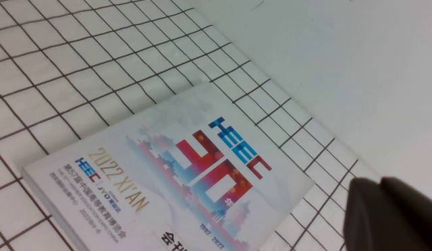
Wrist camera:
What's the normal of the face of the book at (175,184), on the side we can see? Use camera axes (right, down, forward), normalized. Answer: [0.46, -0.57, -0.68]
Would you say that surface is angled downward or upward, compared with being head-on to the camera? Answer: upward
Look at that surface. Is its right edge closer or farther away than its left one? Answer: farther away
